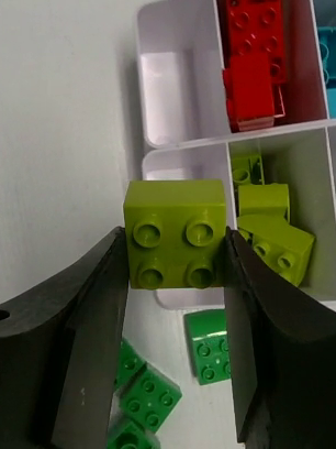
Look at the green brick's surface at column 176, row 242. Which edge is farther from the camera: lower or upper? lower
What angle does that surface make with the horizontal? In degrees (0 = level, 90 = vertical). 25°
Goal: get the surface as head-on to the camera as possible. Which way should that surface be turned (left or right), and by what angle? turn it 1° right
